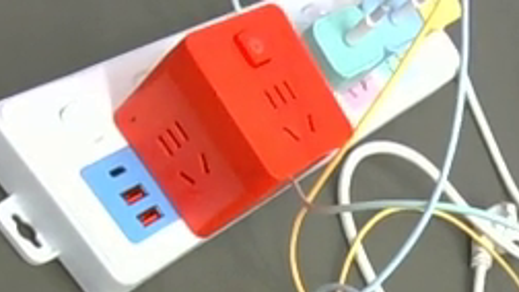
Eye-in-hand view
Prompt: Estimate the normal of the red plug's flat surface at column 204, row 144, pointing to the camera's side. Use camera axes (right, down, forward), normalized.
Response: x=-0.60, y=0.32, z=-0.73

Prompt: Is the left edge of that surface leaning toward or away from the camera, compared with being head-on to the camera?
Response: Away from the camera.

